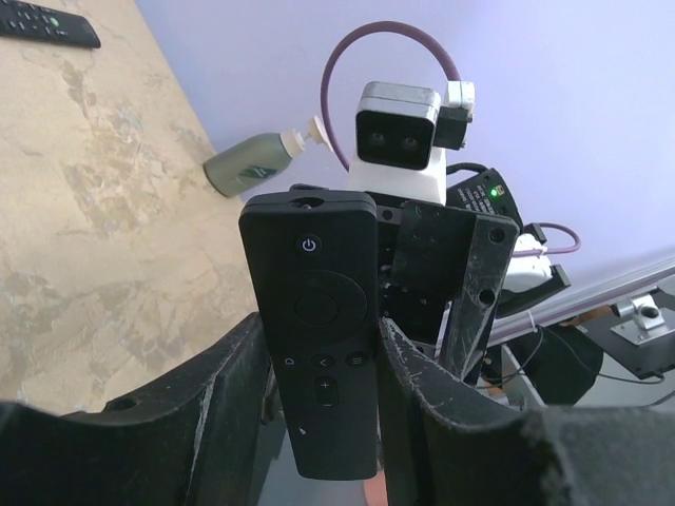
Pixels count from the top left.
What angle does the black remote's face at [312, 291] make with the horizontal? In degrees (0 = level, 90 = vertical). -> 87 deg
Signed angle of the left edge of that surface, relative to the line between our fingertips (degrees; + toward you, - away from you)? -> -1
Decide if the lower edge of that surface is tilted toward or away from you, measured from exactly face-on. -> Away from me
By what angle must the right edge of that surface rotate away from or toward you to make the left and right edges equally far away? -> Turn it 5 deg away from me
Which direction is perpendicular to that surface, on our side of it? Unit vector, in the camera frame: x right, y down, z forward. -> (-0.03, 0.56, -0.83)
